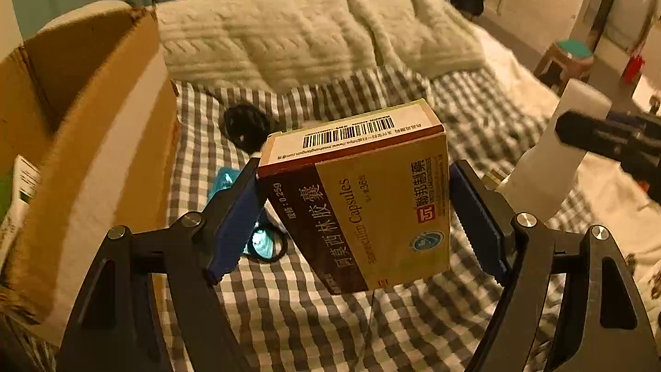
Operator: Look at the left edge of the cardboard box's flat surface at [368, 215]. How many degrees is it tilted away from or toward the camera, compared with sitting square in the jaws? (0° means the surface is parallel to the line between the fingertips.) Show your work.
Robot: Normal (right, down, forward): (-0.08, 0.62, -0.78)
Line between the fingertips: (1.00, 0.02, -0.08)
Result: 0°
